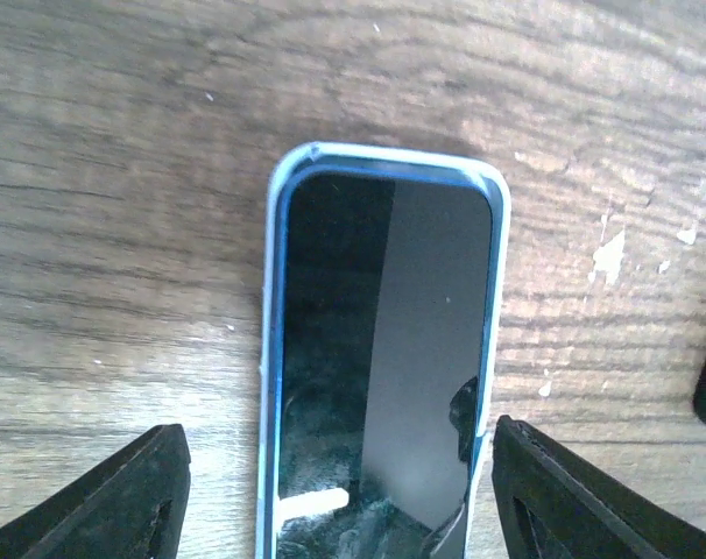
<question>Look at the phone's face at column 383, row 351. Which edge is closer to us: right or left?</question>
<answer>left</answer>
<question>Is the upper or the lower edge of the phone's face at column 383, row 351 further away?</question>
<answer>lower</answer>
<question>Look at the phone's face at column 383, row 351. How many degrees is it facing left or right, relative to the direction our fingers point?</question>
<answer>right by 18 degrees</answer>
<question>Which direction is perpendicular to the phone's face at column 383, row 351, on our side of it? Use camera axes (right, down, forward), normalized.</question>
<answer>[0.33, 0.17, -0.93]</answer>
